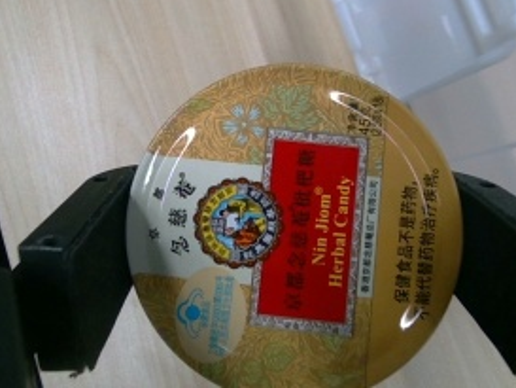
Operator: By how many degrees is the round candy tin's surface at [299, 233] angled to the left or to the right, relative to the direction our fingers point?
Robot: 4° to the left
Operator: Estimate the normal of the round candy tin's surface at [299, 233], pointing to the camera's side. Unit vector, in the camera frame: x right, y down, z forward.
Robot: [-0.02, 0.06, -1.00]
